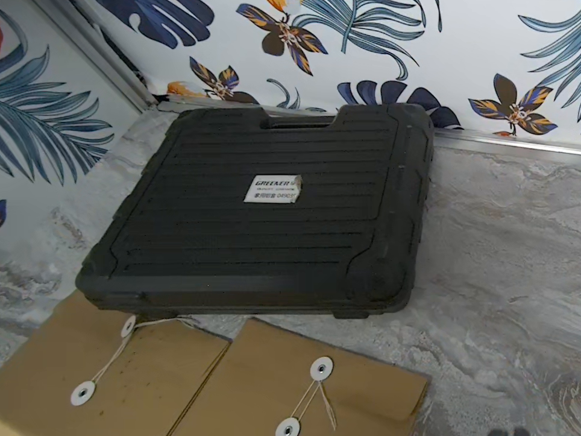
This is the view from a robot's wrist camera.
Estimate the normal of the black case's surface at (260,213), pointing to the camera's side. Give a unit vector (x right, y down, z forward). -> [-0.42, -0.57, -0.71]
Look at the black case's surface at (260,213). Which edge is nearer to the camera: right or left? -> The right edge
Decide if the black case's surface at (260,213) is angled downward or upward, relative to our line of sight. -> Upward
